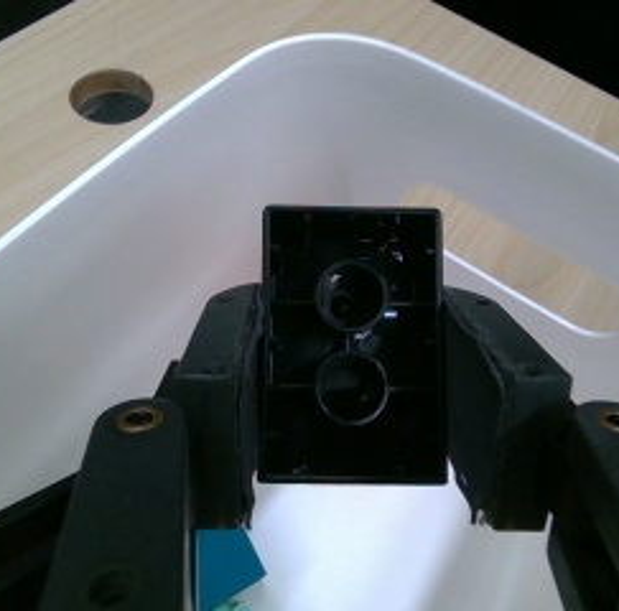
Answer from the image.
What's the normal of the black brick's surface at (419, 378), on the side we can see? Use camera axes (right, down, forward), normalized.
(0.00, -0.17, -0.98)
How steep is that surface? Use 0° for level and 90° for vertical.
23 degrees
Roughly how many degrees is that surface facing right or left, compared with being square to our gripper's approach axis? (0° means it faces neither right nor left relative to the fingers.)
1 degree left
